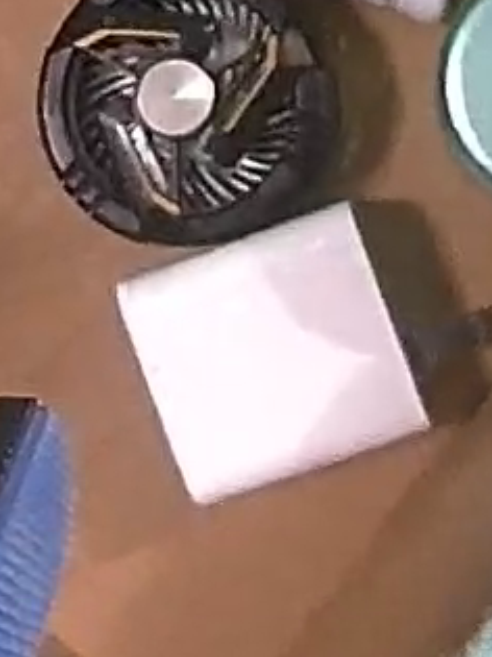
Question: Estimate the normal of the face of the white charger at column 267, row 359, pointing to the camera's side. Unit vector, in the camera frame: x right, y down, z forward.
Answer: [-0.15, 0.09, -0.98]

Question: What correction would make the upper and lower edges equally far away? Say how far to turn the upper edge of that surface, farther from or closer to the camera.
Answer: turn it farther from the camera by 6°

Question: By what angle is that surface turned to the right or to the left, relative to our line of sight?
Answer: to the left by 8°

